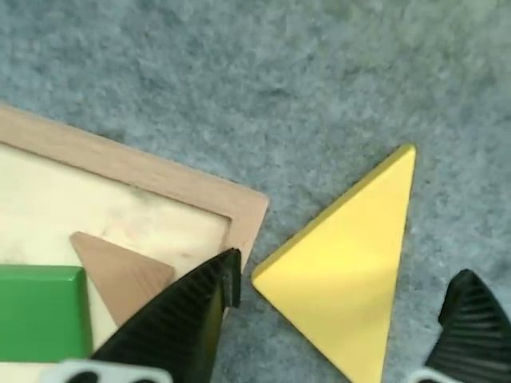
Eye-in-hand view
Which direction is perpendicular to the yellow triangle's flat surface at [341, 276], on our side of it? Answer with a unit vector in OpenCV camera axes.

x=-0.01, y=0.25, z=-0.97

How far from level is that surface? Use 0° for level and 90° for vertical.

0 degrees

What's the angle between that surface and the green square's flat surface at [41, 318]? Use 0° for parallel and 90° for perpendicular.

1 degree

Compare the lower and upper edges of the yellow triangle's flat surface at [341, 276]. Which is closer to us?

Upper

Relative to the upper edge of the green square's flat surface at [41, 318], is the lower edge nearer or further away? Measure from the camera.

Further away

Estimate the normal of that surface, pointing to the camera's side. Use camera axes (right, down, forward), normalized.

x=-0.01, y=0.27, z=-0.96

